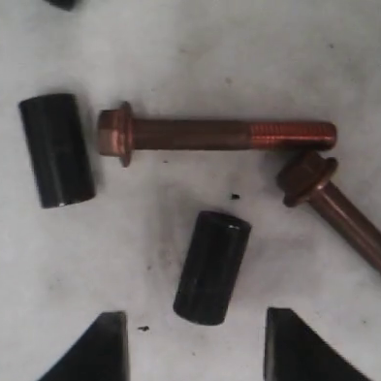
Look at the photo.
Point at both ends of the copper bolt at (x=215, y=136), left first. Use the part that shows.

(x=98, y=135) and (x=336, y=136)

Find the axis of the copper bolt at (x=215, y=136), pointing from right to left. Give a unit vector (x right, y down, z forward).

(-1.00, -0.01, -0.01)

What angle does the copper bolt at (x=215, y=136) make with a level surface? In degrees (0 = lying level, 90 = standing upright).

2 degrees.

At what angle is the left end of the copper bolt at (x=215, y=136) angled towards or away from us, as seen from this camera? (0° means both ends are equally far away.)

3 degrees towards.

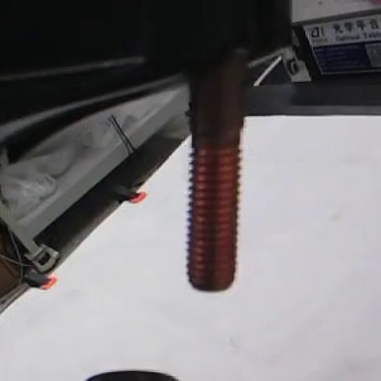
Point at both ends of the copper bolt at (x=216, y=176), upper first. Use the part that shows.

(x=219, y=52) and (x=213, y=291)

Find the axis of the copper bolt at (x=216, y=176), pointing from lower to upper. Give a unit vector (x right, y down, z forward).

(0.00, -0.98, -0.18)

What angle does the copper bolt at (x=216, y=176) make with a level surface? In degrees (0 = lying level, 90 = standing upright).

56 degrees.

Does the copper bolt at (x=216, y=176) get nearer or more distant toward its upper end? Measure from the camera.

Nearer.

